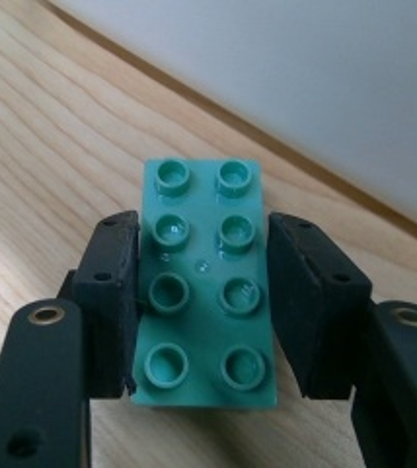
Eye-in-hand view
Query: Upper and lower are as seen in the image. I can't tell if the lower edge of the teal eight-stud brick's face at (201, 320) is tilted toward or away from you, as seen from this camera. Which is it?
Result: Toward
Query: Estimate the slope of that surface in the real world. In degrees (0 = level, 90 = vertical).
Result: 1 deg
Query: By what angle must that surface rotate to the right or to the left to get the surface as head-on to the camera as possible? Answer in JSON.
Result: {"turn": "left", "degrees": 2}
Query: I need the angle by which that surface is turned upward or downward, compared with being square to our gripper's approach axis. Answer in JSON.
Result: {"direction": "up", "degrees": 44}
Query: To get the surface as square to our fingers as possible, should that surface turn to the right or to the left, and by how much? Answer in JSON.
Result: {"turn": "right", "degrees": 4}
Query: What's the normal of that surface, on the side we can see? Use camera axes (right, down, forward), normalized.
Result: x=0.04, y=-0.43, z=-0.90
